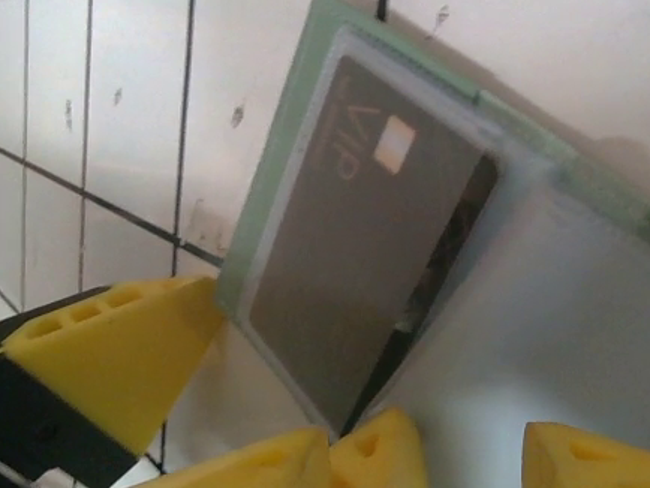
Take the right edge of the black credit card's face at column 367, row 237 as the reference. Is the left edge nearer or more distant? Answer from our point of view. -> More distant.
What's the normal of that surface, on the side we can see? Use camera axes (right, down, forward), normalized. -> (-0.76, 0.06, -0.65)
